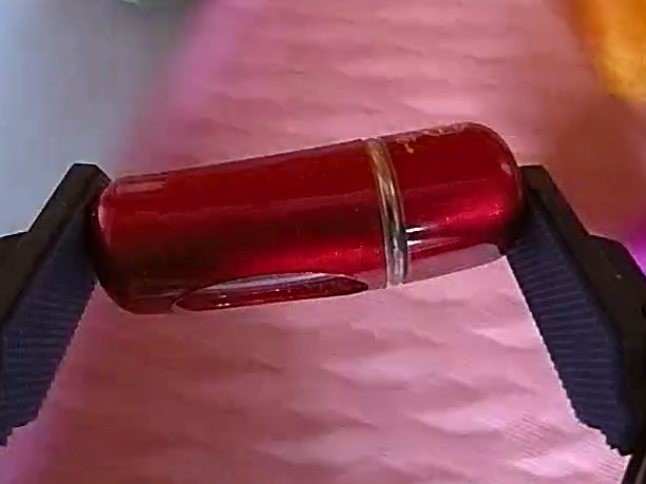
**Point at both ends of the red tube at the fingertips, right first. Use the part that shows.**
<519, 176> and <94, 260>

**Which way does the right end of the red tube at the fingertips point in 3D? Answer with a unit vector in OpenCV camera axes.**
x=0.98, y=-0.20, z=0.03

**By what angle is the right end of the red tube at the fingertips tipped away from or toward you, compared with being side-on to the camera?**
Away from me by 1°

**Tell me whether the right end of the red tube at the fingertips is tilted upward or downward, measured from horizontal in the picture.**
Upward

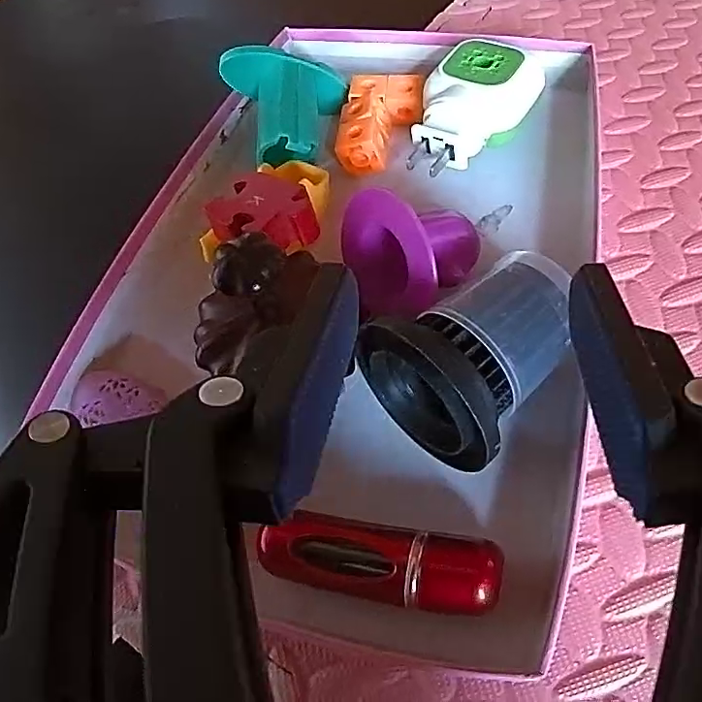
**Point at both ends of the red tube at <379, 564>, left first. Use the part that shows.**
<260, 532> and <500, 585>

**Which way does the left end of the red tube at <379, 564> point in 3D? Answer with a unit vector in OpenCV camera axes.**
x=-0.93, y=-0.15, z=0.33

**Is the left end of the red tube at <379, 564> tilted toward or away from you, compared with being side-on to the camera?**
Away from me

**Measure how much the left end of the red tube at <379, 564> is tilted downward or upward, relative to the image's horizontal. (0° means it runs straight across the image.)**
Upward by 12°

